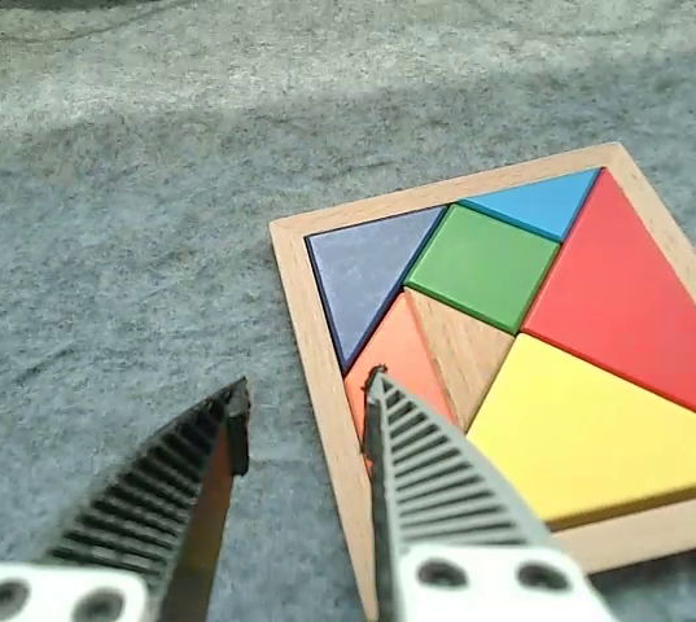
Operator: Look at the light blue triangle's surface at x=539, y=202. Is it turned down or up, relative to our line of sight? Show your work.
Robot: Normal (right, down, forward): x=-0.01, y=-0.50, z=-0.87
Result: up
